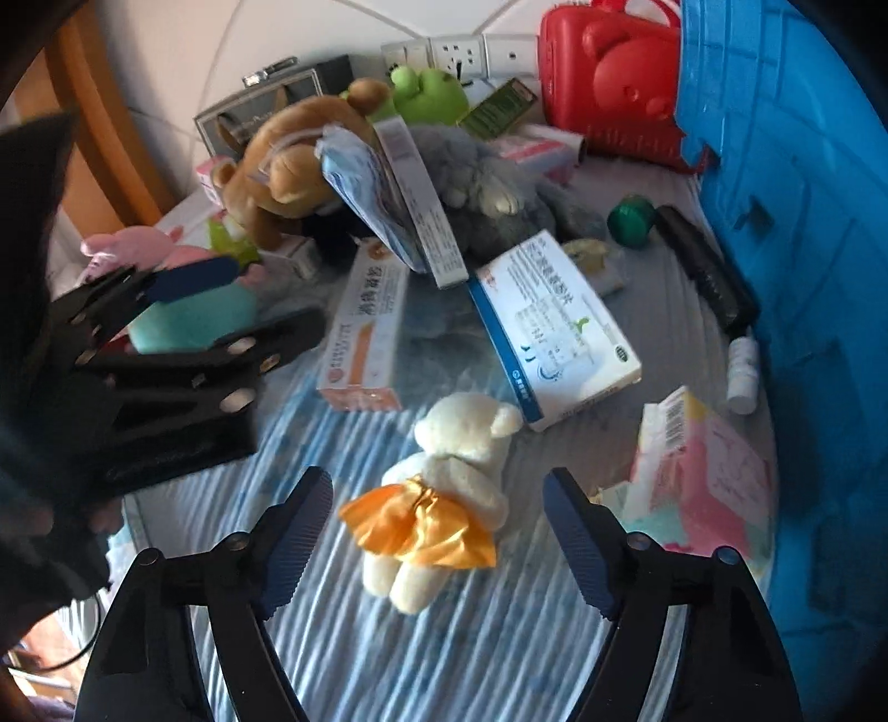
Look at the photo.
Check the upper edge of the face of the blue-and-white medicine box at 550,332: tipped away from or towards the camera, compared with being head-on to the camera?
Away
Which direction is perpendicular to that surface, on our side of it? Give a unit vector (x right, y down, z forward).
x=-0.53, y=-0.35, z=-0.77
